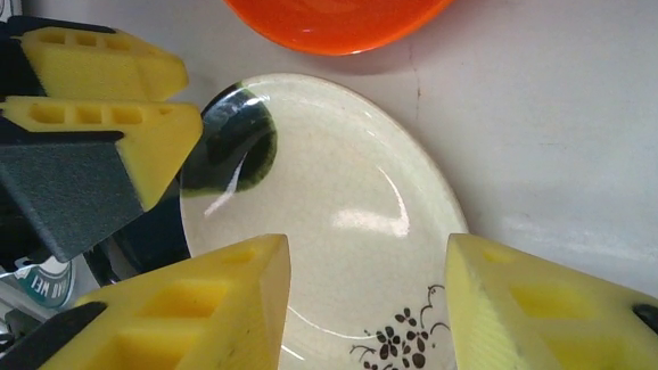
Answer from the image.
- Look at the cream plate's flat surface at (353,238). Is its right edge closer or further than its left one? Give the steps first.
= Normal (right, down, forward): x=-0.60, y=0.31, z=-0.74
Result: Closer
